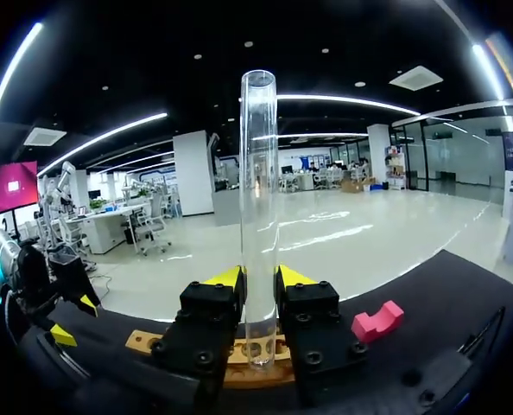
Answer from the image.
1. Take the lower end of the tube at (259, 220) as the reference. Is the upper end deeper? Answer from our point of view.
no
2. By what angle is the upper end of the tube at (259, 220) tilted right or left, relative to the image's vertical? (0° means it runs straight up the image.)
0°
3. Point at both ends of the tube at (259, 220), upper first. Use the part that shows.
(260, 70) and (261, 368)
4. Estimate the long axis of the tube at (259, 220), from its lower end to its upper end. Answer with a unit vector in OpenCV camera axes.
(0.00, -1.00, -0.09)
